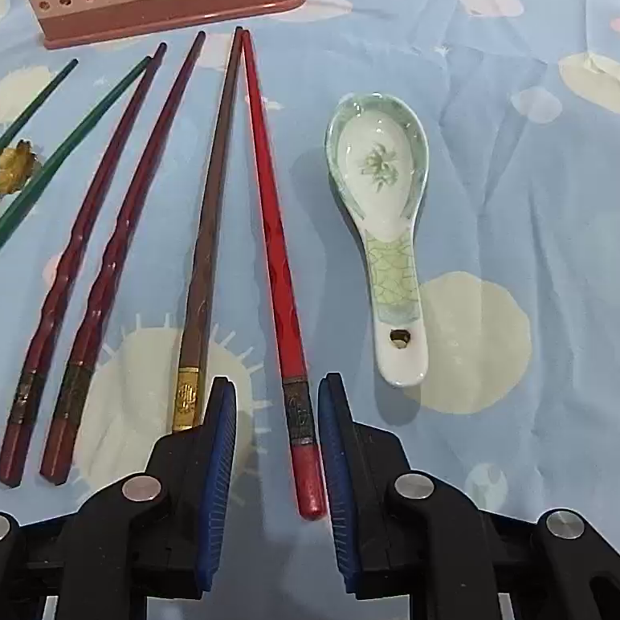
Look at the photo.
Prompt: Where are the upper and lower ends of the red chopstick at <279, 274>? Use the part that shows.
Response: <245, 29> and <313, 519>

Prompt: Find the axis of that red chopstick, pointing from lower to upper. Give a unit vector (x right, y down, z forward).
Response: x=-0.15, y=-0.86, z=0.49

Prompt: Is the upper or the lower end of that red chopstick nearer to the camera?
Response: Lower

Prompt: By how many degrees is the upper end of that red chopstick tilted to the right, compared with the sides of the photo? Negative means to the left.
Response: -8

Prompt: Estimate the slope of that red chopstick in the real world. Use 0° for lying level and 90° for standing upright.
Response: 0°

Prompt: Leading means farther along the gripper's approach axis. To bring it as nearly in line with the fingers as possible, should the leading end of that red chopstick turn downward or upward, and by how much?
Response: Turn it 41° down

